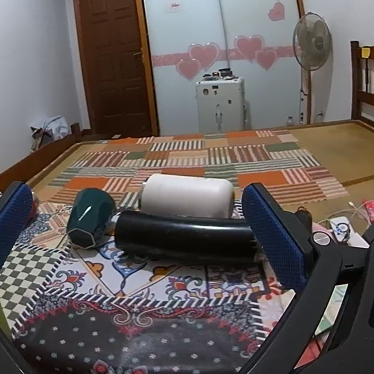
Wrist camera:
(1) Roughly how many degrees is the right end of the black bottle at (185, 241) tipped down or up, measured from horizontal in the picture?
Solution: 6° down
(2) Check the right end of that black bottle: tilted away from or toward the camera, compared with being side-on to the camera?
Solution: Toward
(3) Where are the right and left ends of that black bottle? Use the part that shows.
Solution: (258, 245) and (113, 229)
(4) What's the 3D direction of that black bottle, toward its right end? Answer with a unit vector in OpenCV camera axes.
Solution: x=0.97, y=0.06, z=-0.23
